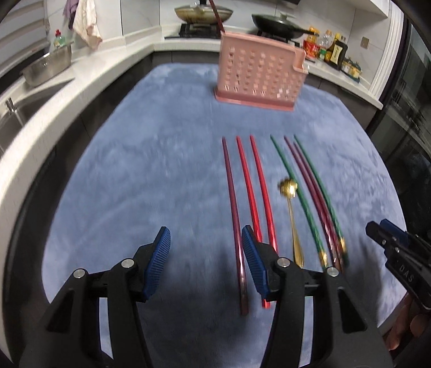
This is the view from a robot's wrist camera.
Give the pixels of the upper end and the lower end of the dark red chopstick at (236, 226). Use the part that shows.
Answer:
(223, 137) and (244, 315)
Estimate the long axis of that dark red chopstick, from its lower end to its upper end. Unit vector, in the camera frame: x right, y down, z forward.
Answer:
[-0.08, -0.84, 0.53]
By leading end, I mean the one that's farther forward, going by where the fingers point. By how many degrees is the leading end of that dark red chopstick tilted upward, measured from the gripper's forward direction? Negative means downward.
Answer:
42
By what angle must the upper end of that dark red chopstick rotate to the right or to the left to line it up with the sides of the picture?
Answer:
turn it 7° to the right
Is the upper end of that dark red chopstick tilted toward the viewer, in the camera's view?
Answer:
nope
